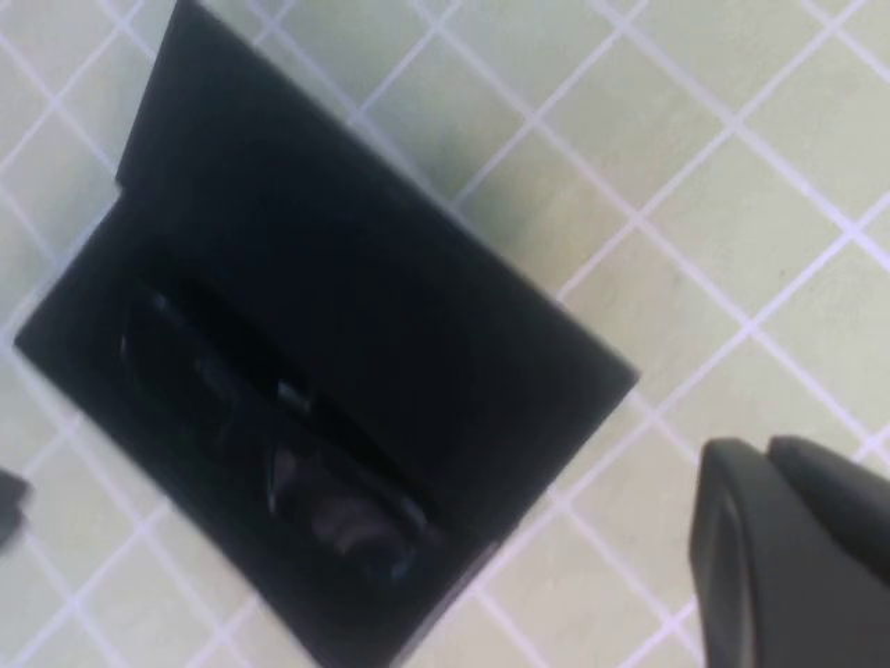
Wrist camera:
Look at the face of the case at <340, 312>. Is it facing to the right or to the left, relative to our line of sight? left
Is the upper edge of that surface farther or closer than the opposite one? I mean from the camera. closer
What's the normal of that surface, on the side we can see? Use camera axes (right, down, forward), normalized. (-0.48, 0.17, -0.86)
